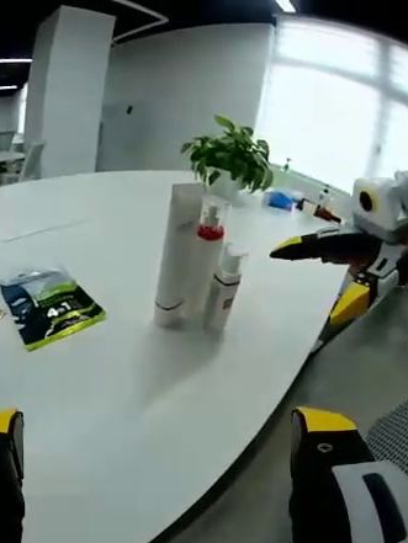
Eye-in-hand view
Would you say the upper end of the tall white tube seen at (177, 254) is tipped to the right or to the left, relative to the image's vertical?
right
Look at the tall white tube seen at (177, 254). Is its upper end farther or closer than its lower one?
closer
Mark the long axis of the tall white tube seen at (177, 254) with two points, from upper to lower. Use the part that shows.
(189, 182) and (165, 326)
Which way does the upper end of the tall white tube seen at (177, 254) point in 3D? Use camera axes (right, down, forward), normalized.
[0.20, -0.86, -0.47]
